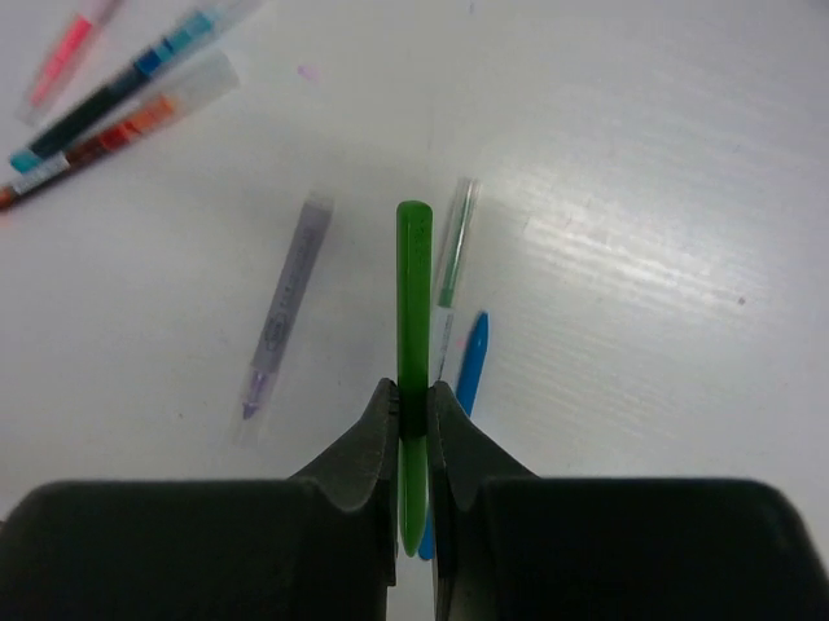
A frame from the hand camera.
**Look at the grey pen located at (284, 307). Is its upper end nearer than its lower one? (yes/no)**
Yes.

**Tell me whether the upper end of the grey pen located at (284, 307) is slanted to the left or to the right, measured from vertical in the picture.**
Right.

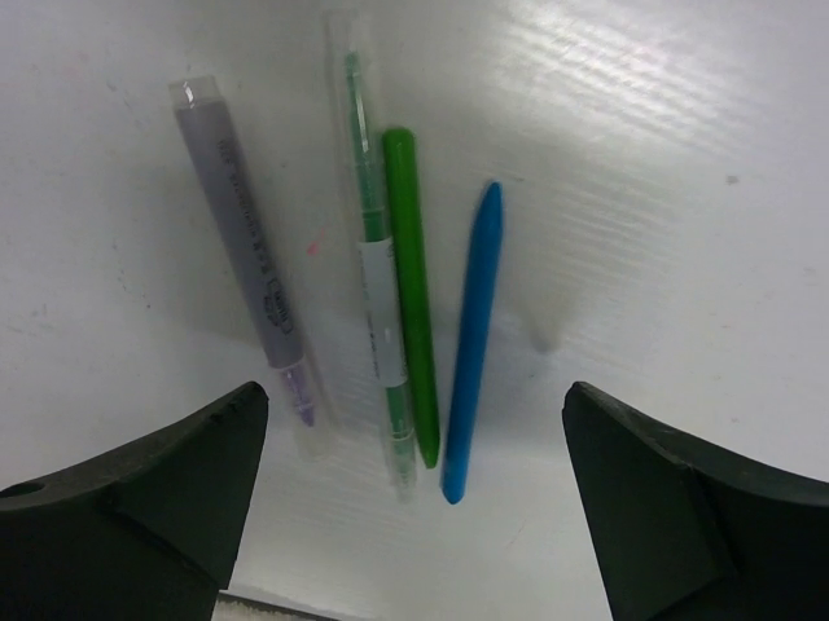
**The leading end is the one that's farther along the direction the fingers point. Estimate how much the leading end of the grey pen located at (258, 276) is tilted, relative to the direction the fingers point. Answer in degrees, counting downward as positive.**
-71

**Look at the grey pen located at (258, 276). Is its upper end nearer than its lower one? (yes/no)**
Yes.

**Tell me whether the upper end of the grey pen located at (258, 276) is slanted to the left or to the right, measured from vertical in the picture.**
Left.

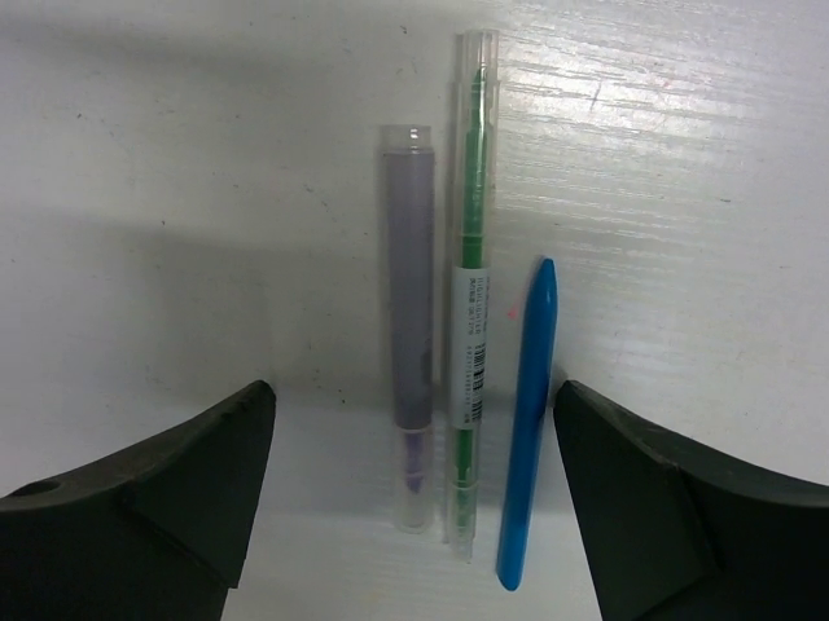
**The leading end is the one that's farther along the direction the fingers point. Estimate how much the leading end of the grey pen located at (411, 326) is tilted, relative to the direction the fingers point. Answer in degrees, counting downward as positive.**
-64

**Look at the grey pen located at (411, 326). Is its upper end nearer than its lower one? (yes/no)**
Yes.

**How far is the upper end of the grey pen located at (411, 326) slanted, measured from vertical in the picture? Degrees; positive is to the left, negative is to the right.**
1

